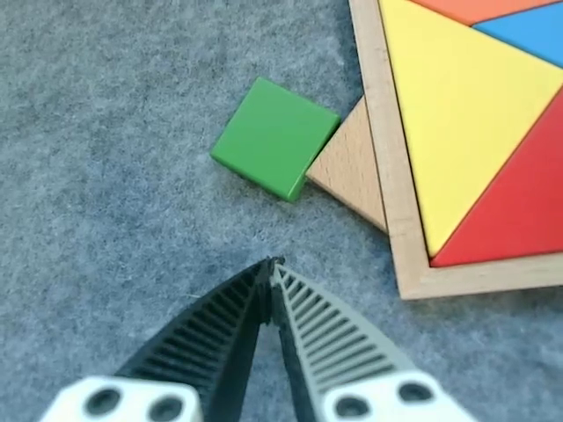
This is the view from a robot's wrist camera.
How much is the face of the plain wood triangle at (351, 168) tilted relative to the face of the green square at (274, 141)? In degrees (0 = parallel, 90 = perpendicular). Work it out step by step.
Normal (right, down, forward): [-0.21, -0.16, -0.96]
Other normal: [-0.23, -0.16, -0.96]
Result: 1 degree
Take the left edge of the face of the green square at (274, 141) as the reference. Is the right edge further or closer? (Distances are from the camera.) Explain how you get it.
Normal (right, down, forward): [-0.23, -0.16, -0.96]
Result: closer
